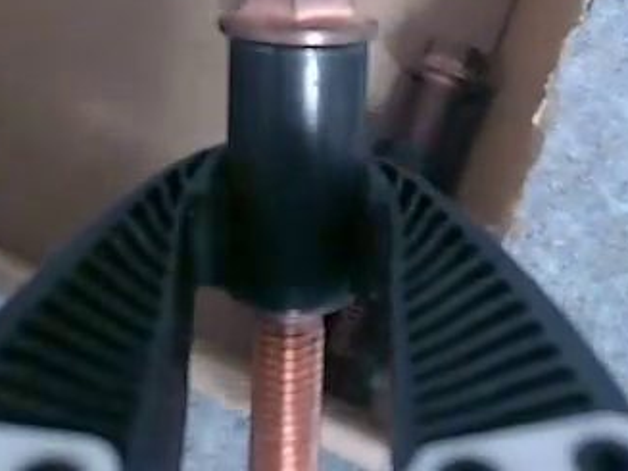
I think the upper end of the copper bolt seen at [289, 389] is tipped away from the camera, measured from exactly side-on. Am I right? no
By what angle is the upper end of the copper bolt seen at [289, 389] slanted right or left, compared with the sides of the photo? right by 3 degrees
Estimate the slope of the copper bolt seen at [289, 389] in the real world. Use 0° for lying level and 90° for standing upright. 24 degrees
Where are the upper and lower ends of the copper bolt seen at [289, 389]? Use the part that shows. [293, 312] and [285, 470]
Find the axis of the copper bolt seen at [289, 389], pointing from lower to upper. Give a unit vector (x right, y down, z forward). (0.05, -0.95, -0.31)
